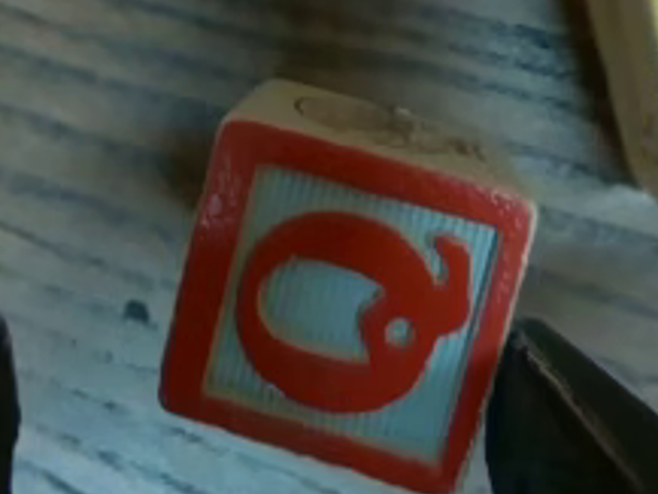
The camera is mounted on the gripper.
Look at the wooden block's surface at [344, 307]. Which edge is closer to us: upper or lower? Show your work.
Normal (right, down, forward): x=-0.06, y=0.27, z=-0.96
Result: Upper
